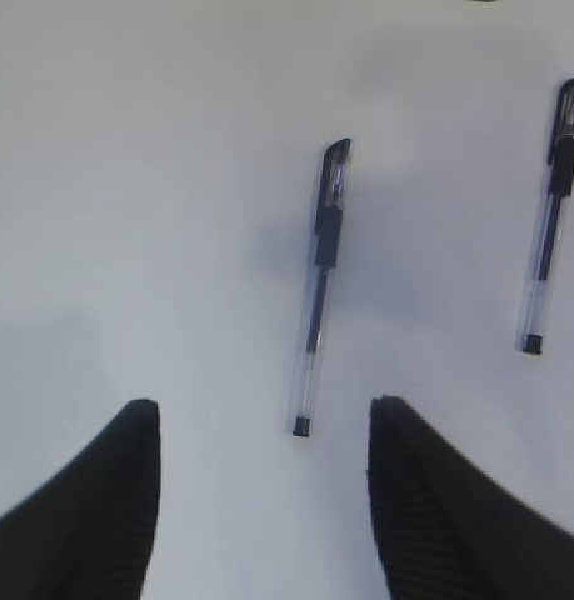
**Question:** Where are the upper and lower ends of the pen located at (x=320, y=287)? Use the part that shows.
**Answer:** (x=339, y=138) and (x=302, y=437)

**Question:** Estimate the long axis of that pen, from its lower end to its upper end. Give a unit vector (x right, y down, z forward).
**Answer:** x=0.13, y=-0.99, z=0.11

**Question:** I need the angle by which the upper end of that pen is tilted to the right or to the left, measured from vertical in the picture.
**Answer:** 7° right

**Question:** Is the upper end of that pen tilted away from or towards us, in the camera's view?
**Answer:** Away

